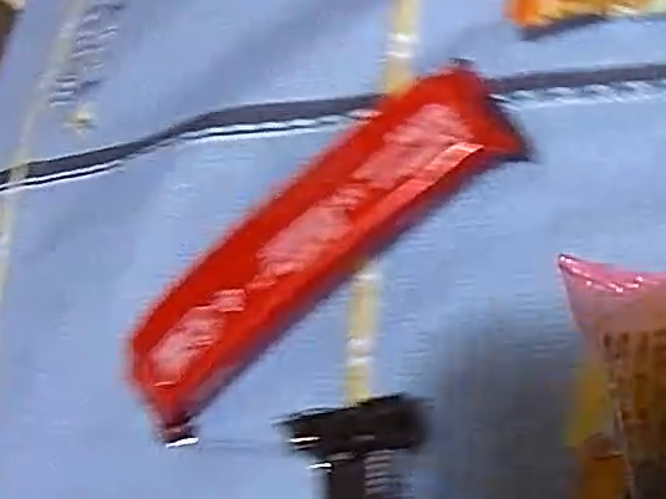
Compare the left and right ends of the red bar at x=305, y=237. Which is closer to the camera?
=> the right end
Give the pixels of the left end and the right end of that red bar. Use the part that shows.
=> x=133, y=397 and x=495, y=94
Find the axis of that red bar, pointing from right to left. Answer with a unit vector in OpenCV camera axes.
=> x=-0.78, y=0.59, z=0.19
